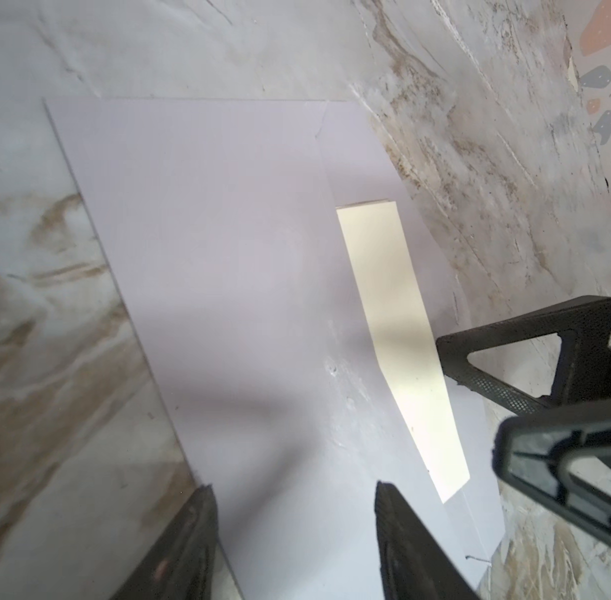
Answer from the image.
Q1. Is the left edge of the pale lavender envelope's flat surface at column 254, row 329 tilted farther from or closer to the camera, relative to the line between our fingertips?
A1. closer

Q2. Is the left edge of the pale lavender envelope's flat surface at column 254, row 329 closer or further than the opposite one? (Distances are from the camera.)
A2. closer

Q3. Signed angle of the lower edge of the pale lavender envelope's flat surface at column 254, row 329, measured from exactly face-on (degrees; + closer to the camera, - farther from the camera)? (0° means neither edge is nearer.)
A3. 9

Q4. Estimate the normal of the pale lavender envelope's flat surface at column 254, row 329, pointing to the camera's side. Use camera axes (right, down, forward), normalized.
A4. [0.57, -0.20, -0.80]

